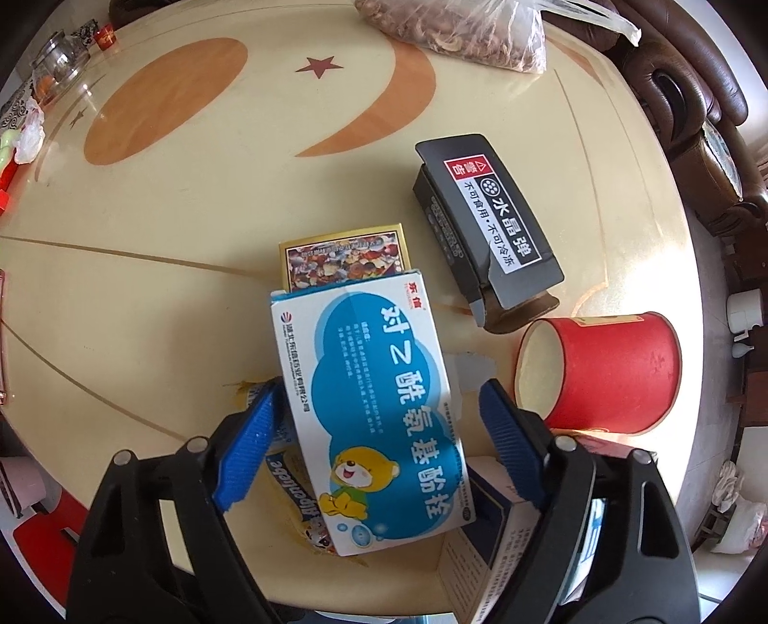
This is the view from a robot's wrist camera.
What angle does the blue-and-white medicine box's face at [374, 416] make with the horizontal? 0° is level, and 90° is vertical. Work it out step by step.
Normal (right, down, forward): x=0.04, y=-0.21, z=-0.98
Up: x=0.10, y=-0.16, z=-0.98
Result: 5 deg
